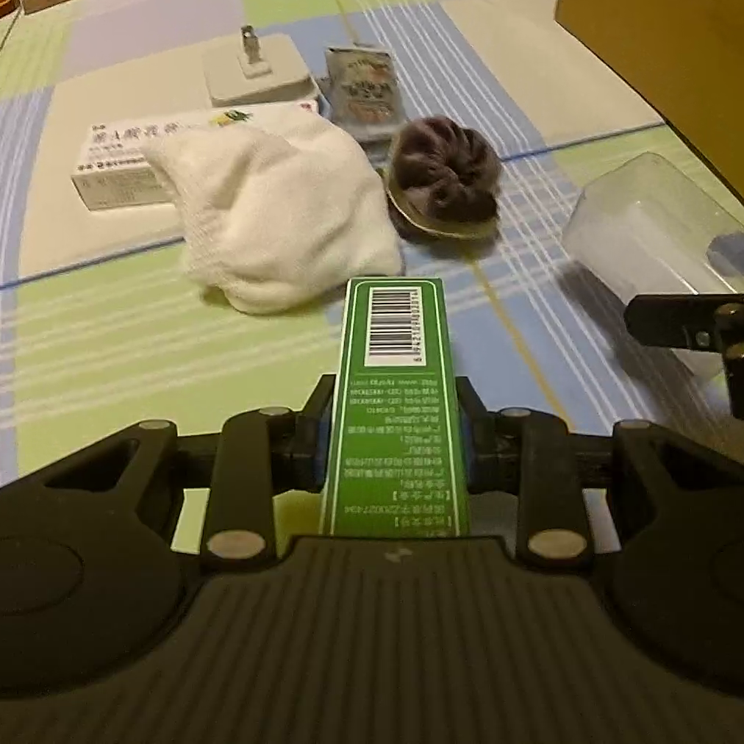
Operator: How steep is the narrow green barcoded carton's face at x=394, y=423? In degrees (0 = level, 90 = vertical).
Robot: 24°
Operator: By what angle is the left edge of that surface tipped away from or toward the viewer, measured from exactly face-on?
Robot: 4° away
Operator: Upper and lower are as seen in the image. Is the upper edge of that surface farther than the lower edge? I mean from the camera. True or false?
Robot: True
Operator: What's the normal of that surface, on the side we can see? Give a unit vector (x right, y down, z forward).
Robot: x=-0.07, y=-0.73, z=-0.68
